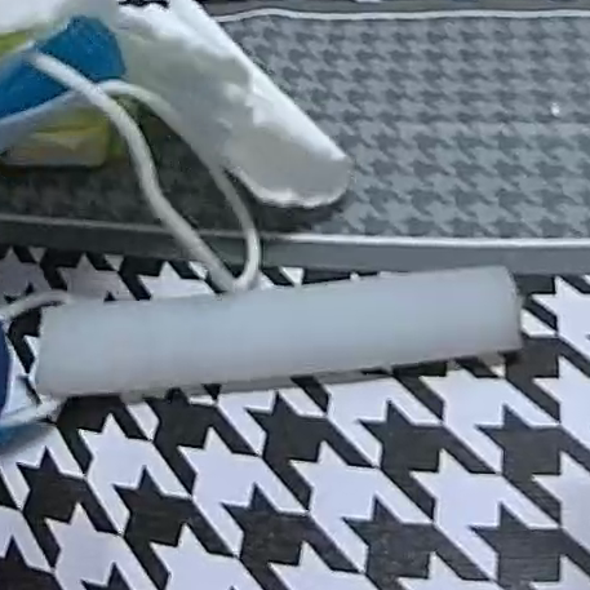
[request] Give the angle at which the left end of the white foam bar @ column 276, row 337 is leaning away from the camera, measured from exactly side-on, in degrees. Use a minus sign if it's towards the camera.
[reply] 7
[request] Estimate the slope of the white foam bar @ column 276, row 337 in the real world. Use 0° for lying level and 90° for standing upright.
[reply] 1°
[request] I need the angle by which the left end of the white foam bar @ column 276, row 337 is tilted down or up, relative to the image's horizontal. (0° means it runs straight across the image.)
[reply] 7° down
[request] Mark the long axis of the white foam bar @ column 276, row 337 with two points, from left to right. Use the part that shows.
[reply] column 31, row 358 and column 519, row 299
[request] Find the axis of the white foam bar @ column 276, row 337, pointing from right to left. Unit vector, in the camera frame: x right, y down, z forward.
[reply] [-0.99, 0.13, 0.08]
